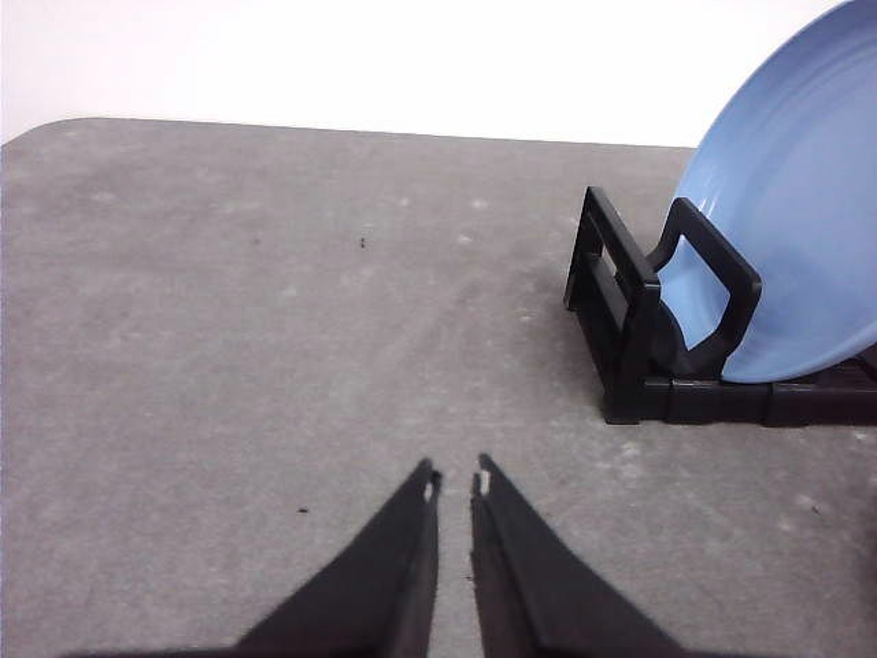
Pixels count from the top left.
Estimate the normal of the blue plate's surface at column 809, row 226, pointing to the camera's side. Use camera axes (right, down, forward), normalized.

[-0.93, -0.31, -0.20]

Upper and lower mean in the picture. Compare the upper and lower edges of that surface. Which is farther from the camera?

the upper edge

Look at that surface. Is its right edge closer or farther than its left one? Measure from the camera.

closer

